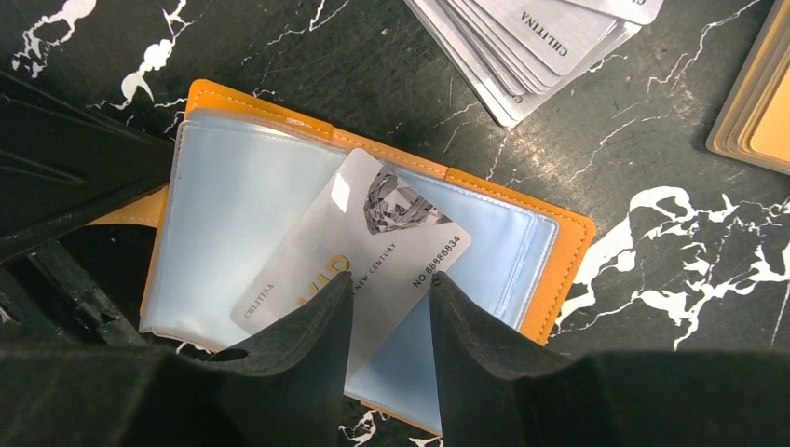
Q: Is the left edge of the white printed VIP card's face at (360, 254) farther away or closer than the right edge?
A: Farther away
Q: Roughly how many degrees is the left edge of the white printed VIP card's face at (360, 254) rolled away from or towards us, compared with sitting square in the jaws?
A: Away by 6°
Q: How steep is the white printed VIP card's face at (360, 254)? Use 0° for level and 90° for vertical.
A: 2°
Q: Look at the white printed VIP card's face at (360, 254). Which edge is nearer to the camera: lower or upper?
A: Upper
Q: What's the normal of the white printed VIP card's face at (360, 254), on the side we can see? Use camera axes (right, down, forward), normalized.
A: x=-0.10, y=0.23, z=-0.97
